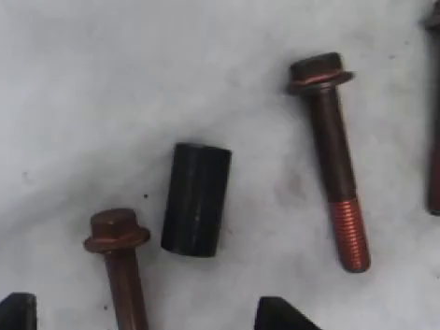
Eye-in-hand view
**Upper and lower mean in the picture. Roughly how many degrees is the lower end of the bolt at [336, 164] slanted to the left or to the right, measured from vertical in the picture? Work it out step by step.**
Ends: lower [357, 272]; upper [315, 56]
Result: 11 degrees right

